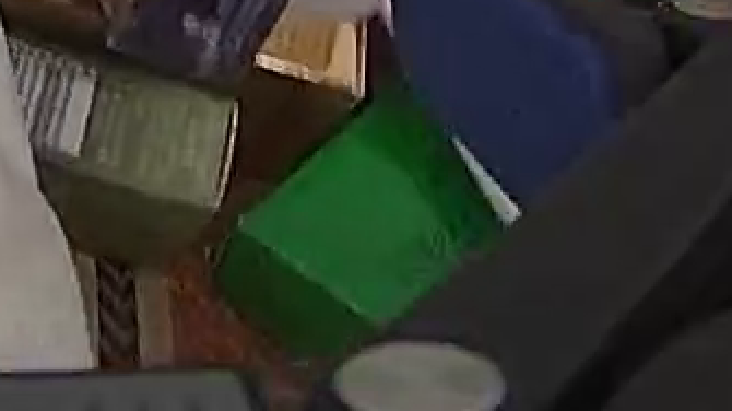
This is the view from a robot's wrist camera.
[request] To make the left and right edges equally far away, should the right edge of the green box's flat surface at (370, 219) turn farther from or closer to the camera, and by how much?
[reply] turn it closer to the camera by 22°
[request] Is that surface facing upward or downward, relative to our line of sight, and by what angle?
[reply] up by 33°
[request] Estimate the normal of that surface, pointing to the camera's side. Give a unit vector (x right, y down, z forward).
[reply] [0.32, -0.52, -0.79]
